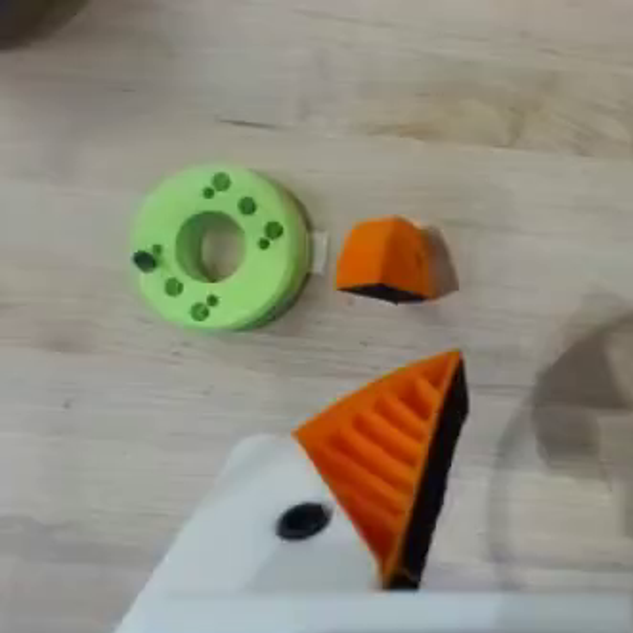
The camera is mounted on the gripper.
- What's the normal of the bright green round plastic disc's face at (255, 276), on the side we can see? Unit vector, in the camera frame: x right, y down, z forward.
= (-0.41, -0.06, -0.91)
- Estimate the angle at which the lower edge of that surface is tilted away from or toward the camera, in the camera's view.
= 7 degrees toward
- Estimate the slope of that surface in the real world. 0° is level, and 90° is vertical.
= 1 degree
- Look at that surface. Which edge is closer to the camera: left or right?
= right
